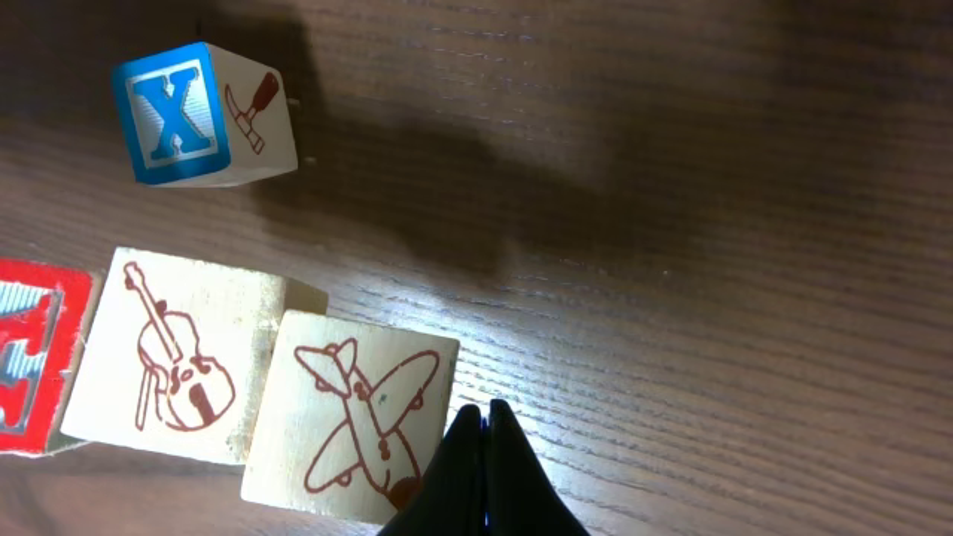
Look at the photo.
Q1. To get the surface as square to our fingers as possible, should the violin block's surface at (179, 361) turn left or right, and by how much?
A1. turn it 8 deg right

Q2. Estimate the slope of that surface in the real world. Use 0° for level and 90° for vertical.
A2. 15 deg

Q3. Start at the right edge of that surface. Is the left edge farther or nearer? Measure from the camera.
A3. farther

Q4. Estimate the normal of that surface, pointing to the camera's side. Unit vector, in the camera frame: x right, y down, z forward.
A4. x=-0.11, y=-0.08, z=-0.99

